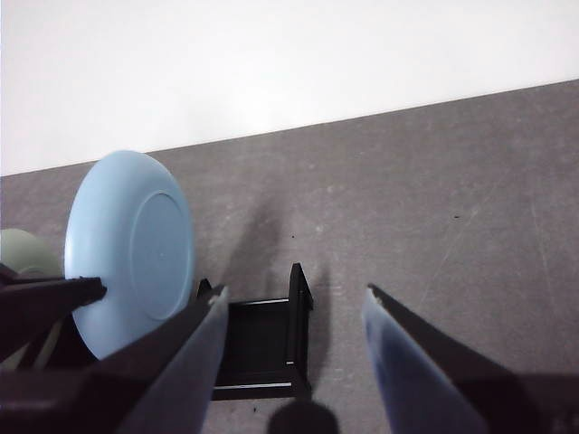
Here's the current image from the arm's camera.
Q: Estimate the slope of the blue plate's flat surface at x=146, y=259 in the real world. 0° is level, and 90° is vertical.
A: 87 deg.
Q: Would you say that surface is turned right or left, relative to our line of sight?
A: Right.
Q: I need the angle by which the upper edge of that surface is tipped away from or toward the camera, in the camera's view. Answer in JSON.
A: {"direction": "away", "degrees": 8}
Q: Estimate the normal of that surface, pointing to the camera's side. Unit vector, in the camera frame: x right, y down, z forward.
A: [0.96, -0.12, -0.26]
